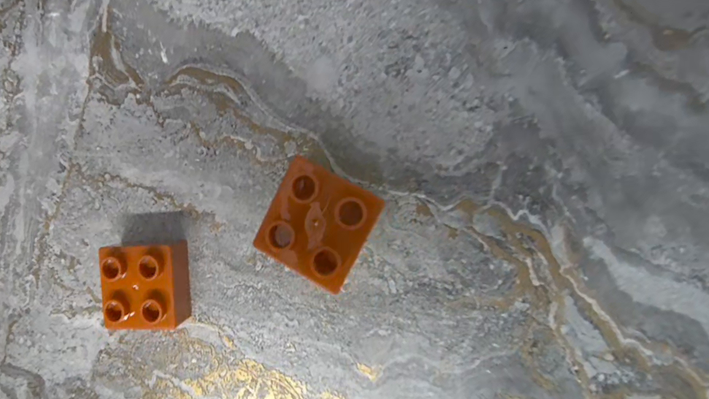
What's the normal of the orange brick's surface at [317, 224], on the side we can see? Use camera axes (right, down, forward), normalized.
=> x=-0.03, y=0.05, z=-1.00
